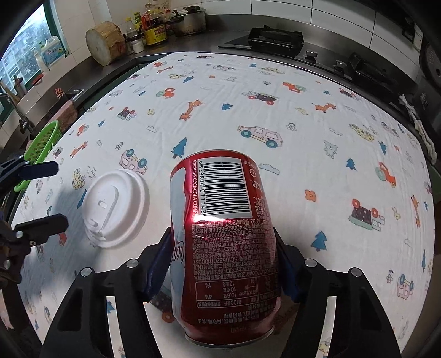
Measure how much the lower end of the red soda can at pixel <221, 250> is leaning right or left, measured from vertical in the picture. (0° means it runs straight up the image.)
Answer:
Right by 4 degrees
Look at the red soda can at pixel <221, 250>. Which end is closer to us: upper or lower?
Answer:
Lower
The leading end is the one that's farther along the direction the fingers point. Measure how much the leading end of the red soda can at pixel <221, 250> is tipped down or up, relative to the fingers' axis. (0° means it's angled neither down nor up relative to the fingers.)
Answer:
Up by 48 degrees
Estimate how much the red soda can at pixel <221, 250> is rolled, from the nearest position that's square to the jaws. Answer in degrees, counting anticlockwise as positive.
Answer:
5
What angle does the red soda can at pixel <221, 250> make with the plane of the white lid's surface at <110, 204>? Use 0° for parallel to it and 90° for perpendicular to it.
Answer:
2 degrees
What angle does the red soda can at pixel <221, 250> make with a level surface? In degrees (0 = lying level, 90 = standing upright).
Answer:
2 degrees
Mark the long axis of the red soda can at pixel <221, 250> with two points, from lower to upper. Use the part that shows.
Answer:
<228, 347> and <214, 150>
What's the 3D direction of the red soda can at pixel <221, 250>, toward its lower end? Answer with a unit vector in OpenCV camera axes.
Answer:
(0.07, 0.86, -0.50)
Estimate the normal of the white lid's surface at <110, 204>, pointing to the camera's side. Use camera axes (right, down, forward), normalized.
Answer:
(-0.10, -0.53, -0.84)
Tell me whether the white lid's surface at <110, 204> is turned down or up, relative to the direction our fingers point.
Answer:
Up
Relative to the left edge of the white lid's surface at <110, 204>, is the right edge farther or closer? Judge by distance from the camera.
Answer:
Closer
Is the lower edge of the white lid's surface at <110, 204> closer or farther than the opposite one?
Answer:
Closer
